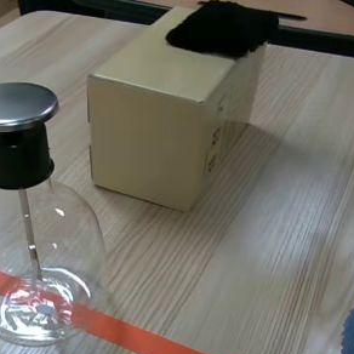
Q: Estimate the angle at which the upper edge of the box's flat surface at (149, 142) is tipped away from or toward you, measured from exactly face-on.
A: toward by 29°
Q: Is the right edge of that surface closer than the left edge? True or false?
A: true
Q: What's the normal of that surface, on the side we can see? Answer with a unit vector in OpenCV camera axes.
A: (-0.36, 0.50, -0.79)
